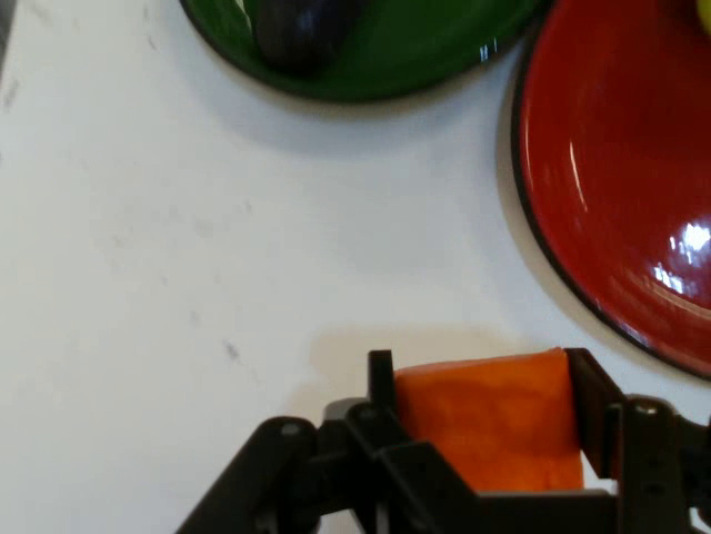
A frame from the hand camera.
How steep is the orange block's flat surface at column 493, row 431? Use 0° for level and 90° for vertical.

21 degrees

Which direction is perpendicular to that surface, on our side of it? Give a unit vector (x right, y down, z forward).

(0.06, -0.30, -0.95)

